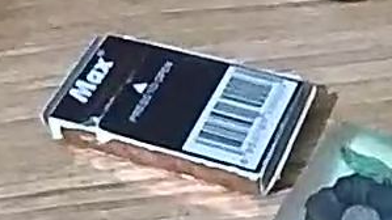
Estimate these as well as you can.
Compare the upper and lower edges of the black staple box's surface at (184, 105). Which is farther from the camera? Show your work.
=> Normal (right, down, forward): [-0.09, -0.67, -0.73]
Result: upper
